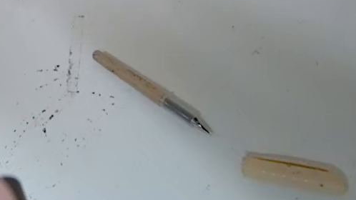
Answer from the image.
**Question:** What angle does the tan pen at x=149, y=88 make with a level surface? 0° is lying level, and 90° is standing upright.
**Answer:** 3°

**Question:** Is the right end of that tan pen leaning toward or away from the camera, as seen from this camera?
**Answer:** toward the camera

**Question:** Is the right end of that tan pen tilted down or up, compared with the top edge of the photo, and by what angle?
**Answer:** 33° down

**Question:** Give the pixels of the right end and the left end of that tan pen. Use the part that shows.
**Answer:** x=212, y=130 and x=93, y=52

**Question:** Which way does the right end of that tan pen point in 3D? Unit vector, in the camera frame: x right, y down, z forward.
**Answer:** [0.79, 0.47, -0.39]

